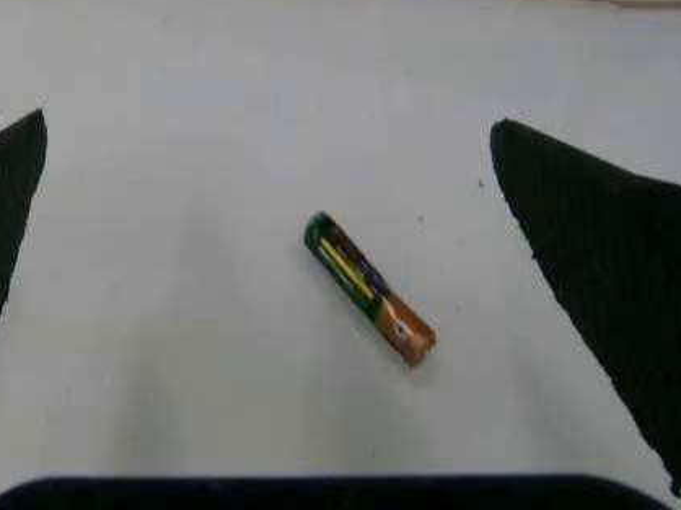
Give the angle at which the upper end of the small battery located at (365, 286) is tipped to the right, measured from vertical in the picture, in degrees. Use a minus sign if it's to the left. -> -40
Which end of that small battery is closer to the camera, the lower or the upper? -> The lower end
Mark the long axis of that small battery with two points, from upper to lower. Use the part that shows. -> (310, 220) and (425, 357)
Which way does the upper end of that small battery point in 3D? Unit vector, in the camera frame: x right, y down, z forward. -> x=-0.70, y=-0.63, z=0.35
